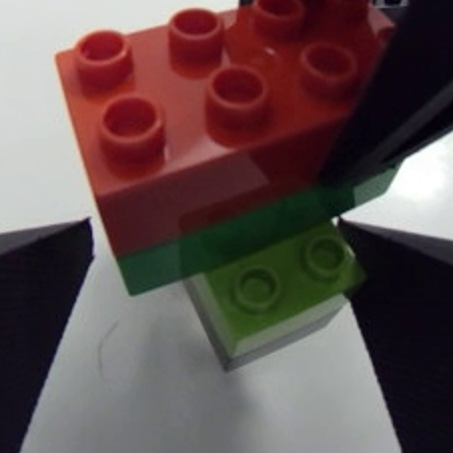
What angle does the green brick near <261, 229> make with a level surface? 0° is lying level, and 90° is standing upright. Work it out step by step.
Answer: Ends: right <396, 171>; left <123, 278>
Axis, left to right (right, down, forward): (0.91, -0.33, 0.25)
Up: (-0.02, -0.39, -0.92)
Result: 6 degrees
